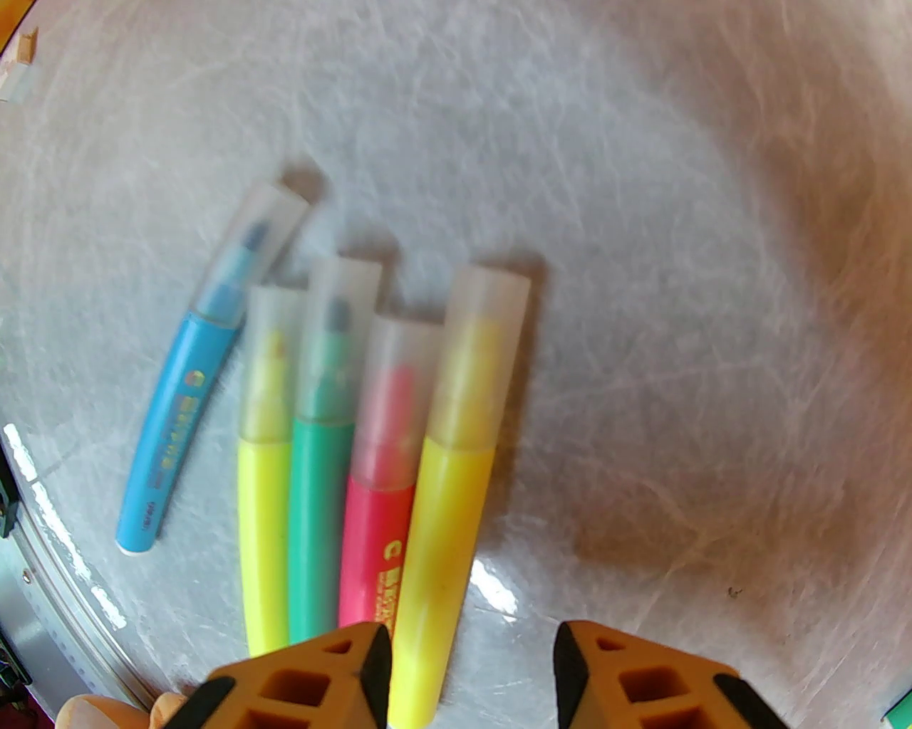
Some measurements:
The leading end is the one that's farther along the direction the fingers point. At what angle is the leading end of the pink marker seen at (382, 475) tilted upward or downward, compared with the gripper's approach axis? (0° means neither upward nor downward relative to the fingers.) 70° up
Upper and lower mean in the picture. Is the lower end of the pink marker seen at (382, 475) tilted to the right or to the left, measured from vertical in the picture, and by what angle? 8° left
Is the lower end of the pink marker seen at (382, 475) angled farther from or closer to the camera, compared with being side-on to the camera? farther
